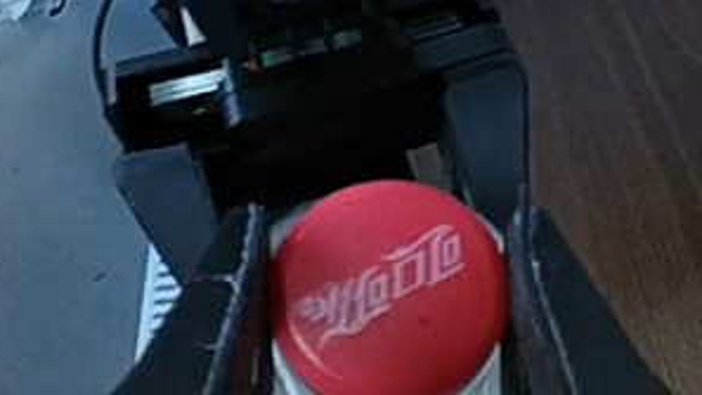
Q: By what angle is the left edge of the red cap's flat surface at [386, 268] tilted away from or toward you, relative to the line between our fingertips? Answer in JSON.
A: {"direction": "away", "degrees": 5}
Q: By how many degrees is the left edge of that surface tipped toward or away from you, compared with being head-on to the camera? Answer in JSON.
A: {"direction": "away", "degrees": 6}
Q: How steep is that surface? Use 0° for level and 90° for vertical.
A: 22 degrees
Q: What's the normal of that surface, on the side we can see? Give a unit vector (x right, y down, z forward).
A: x=-0.14, y=-0.20, z=-0.97
